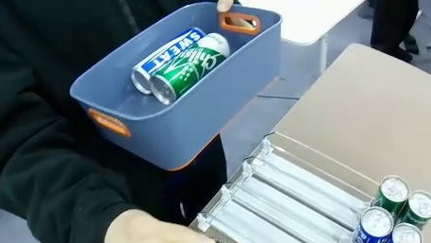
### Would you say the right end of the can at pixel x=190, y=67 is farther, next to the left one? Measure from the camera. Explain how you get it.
Ends: right x=225, y=39; left x=156, y=97
Axis, left to right (right, down, forward): x=0.62, y=-0.64, z=0.45
Result: Yes

